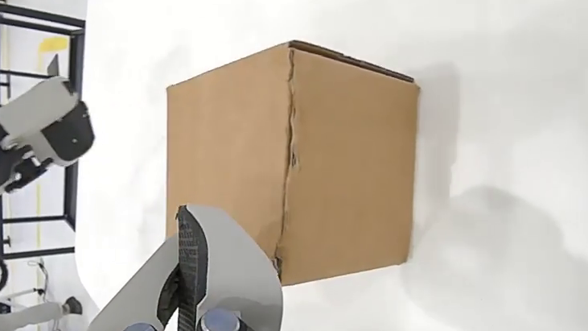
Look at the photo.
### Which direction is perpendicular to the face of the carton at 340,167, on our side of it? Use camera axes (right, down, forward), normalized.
x=0.70, y=0.03, z=-0.71

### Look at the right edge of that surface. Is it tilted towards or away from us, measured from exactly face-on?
Away.

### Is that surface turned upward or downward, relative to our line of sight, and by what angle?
4° down.

